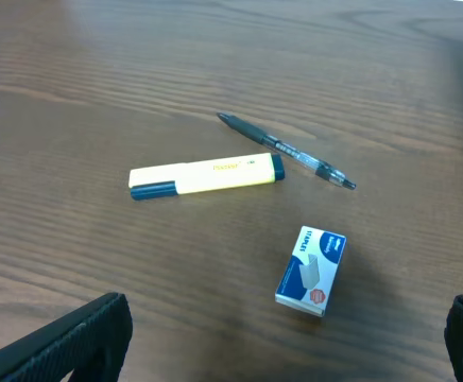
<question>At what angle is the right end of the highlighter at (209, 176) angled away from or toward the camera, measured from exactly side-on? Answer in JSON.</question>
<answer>{"direction": "toward", "degrees": 3}</answer>
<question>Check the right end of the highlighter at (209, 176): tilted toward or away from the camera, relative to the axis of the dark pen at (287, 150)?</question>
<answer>Away</answer>
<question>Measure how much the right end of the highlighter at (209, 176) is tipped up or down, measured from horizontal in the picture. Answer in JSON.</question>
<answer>{"direction": "up", "degrees": 7}</answer>
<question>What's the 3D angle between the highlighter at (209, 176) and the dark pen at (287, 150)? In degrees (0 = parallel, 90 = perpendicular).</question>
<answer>48°</answer>
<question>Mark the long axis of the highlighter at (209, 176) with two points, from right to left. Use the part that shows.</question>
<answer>(283, 166) and (129, 186)</answer>
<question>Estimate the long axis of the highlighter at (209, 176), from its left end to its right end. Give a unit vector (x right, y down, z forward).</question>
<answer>x=0.99, y=-0.14, z=0.00</answer>
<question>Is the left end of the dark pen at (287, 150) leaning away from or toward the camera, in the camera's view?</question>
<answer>Away</answer>
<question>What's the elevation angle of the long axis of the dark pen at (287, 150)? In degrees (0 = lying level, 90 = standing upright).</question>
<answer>0°</answer>
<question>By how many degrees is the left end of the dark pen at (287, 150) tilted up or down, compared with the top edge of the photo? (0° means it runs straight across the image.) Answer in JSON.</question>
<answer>{"direction": "up", "degrees": 28}</answer>
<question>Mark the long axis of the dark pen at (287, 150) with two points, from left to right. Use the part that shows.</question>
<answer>(217, 113) and (355, 187)</answer>
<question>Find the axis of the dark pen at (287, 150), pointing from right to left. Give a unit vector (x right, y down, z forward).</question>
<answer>x=-0.74, y=-0.47, z=0.48</answer>
